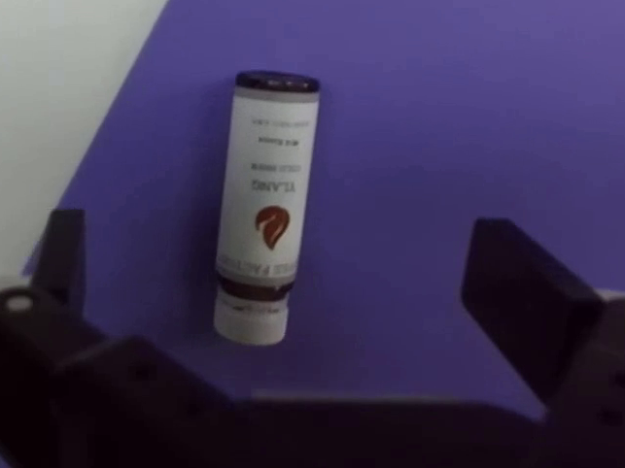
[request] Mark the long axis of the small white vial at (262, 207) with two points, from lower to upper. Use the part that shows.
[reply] (246, 345) and (277, 71)
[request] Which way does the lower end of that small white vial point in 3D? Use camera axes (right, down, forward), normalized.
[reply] (-0.13, 0.94, 0.30)
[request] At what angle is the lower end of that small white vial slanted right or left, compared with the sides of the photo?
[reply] 6° left.
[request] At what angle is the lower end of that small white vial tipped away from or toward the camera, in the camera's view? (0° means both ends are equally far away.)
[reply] 16° away.
